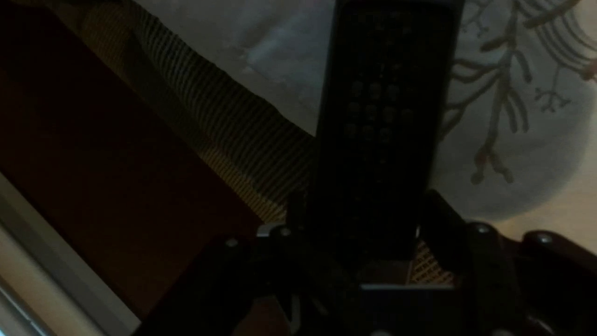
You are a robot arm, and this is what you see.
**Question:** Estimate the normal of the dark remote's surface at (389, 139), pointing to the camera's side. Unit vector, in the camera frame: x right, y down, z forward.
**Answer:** x=-0.08, y=0.20, z=-0.98

